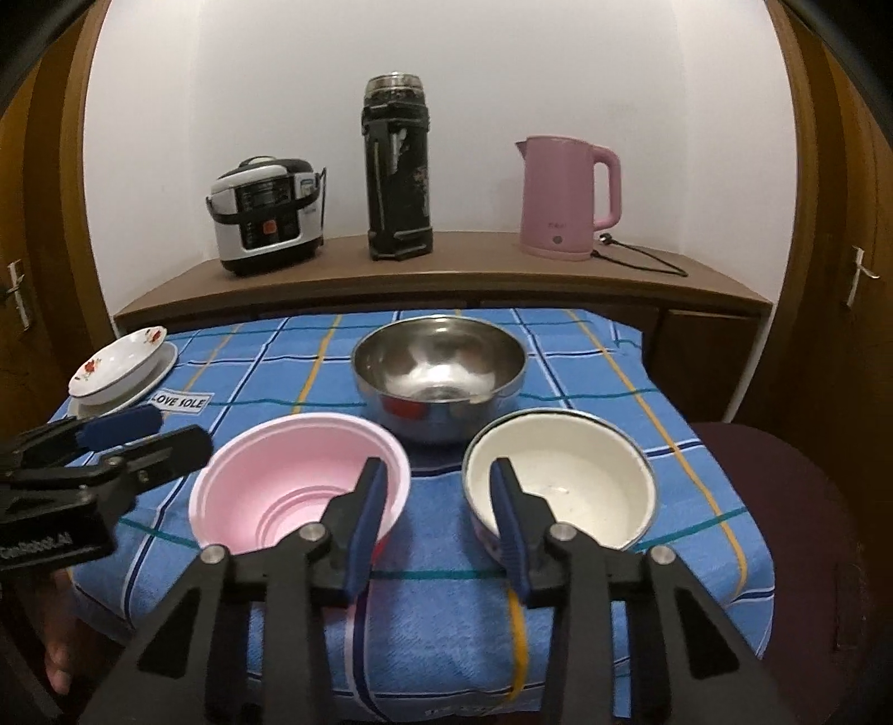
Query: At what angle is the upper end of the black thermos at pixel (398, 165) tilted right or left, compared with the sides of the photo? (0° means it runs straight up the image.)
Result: Left by 1 degree.
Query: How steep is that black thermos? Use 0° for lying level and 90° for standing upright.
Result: 88 degrees.
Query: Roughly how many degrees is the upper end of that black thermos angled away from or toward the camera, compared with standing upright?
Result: Away by 2 degrees.
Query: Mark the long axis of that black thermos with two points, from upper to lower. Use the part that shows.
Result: (398, 72) and (400, 260)
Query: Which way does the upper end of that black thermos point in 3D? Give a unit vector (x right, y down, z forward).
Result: (0.02, -0.88, -0.48)
